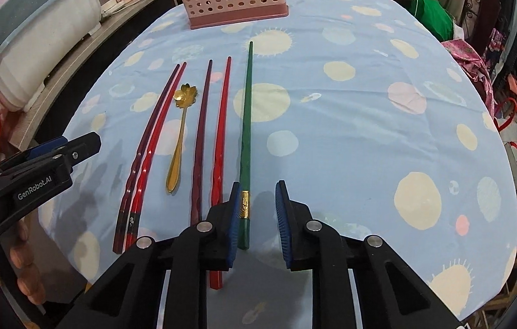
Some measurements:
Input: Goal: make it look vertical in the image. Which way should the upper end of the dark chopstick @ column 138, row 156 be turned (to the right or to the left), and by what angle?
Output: Turn it left by 18°
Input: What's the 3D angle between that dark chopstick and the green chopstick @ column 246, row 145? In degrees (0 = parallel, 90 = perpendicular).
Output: 2°
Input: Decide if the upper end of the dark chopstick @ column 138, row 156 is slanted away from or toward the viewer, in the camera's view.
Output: Away
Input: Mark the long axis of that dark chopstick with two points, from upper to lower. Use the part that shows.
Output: column 179, row 64 and column 117, row 253
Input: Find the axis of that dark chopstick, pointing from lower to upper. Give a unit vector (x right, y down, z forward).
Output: (0.03, -0.89, 0.46)
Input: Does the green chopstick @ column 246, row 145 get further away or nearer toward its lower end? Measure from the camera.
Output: Nearer
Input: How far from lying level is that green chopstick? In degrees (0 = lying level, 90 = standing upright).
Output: 1°
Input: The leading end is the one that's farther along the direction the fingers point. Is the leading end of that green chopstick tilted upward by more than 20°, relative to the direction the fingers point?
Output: Yes
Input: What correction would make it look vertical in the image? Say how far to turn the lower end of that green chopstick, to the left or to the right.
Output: Turn it right by 2°
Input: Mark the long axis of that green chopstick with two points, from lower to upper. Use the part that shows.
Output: column 244, row 249 and column 250, row 41
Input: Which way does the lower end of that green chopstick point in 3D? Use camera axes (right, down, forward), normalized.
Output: (0.01, 0.89, -0.46)
